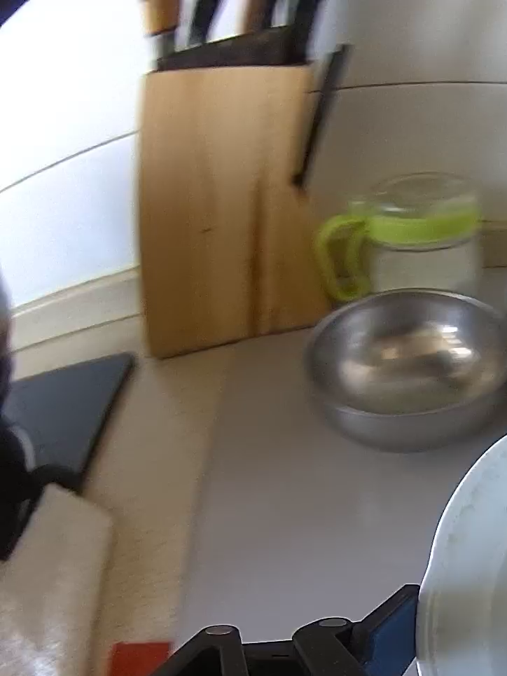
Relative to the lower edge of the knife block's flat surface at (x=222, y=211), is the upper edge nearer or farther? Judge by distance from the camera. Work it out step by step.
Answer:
Normal (right, down, forward): x=-0.13, y=0.54, z=-0.83
Result: Nearer
